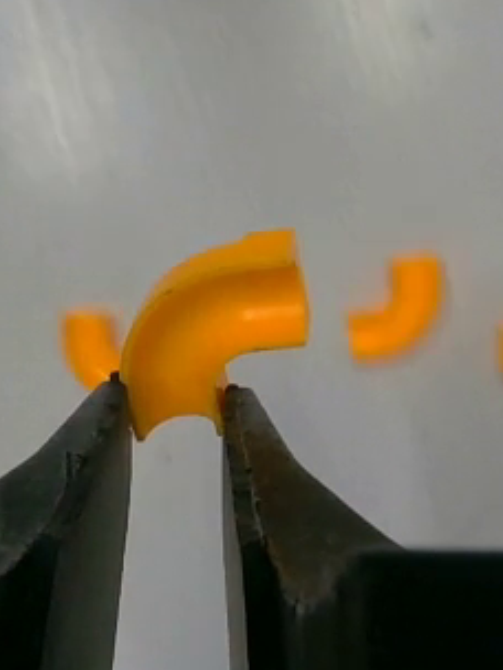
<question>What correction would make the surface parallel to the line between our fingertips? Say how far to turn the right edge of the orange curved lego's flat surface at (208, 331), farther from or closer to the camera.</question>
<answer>Turn it farther from the camera by 7 degrees.</answer>
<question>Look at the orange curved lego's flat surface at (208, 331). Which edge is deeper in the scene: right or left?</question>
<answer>Left.</answer>
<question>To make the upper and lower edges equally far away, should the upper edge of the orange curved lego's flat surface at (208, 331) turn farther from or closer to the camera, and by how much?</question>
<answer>Turn it farther from the camera by 10 degrees.</answer>
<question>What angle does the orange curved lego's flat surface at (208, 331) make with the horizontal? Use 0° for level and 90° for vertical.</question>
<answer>2 degrees.</answer>
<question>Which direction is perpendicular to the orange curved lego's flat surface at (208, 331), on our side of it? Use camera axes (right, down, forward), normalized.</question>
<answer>(-0.09, 0.17, -0.98)</answer>
